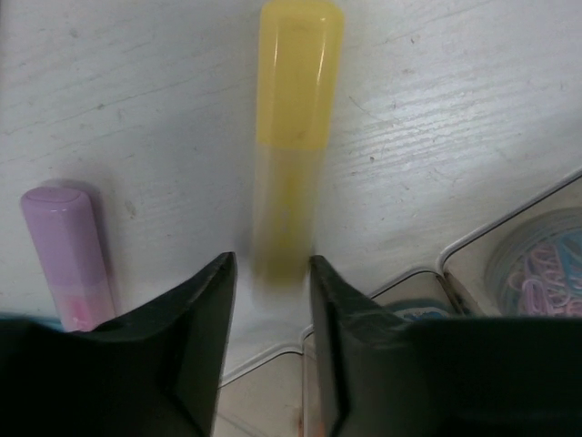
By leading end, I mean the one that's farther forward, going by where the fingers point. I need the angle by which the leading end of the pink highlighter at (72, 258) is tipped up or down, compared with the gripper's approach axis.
72° up
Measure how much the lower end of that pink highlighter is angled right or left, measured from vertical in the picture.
15° right
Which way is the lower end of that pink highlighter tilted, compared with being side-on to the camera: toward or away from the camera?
away
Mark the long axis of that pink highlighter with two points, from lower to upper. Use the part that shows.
(91, 329) and (52, 185)
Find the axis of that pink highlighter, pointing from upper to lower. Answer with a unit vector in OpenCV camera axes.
(-0.12, 0.84, 0.53)
